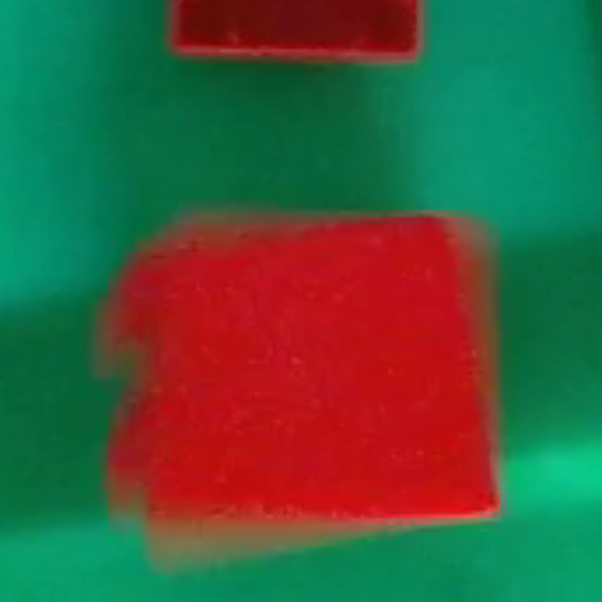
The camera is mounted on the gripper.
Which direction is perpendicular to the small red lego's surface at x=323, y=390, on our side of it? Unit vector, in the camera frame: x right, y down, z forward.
x=0.11, y=-0.07, z=-0.99
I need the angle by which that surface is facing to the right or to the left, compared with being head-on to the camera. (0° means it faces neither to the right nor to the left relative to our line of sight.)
7° right
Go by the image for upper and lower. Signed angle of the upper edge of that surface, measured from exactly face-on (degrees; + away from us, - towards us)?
1
